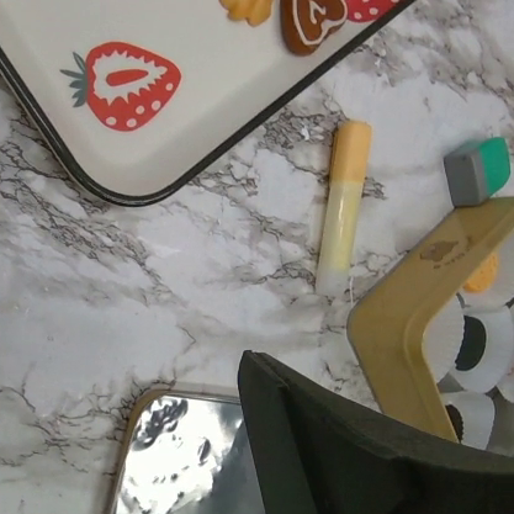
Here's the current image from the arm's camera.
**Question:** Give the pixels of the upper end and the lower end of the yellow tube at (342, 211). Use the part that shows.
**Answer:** (356, 121) and (330, 295)

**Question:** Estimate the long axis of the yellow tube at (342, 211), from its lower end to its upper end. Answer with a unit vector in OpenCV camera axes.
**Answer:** (0.12, -0.99, 0.00)

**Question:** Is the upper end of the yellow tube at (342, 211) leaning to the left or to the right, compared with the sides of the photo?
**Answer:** right

